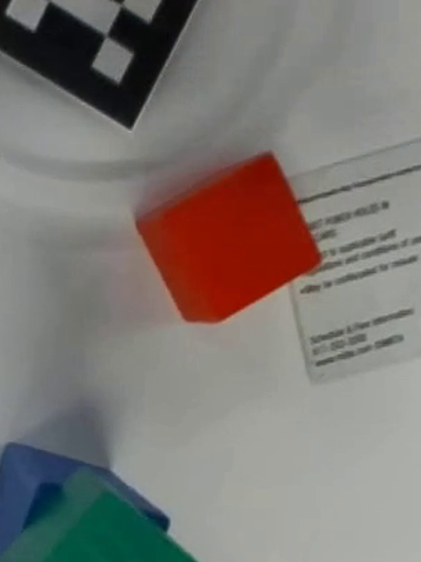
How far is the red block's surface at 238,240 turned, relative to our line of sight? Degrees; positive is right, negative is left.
16
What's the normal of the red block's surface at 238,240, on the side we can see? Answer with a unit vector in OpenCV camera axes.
(0.25, 0.02, -0.97)
